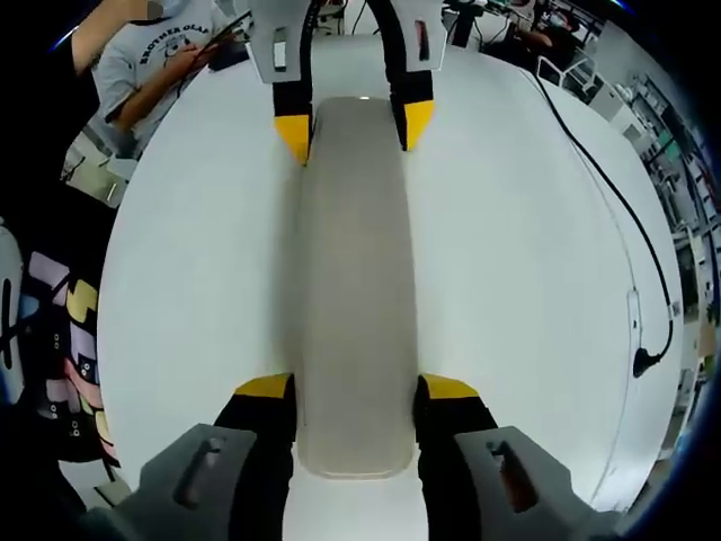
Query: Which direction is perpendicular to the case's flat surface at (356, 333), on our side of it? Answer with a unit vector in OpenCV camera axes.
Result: [0.09, -0.32, -0.94]
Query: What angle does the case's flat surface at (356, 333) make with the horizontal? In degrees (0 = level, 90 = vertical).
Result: 6°
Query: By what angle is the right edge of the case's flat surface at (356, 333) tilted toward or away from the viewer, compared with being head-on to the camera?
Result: 4° away
